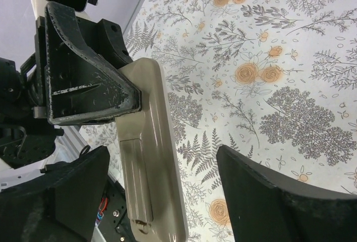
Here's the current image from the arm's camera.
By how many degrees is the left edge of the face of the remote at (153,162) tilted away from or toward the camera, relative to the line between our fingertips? 20 degrees away.
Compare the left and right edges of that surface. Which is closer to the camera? Right.
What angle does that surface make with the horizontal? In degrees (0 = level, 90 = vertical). 21 degrees.
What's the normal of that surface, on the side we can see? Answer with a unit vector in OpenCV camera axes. (-0.28, 0.00, -0.96)
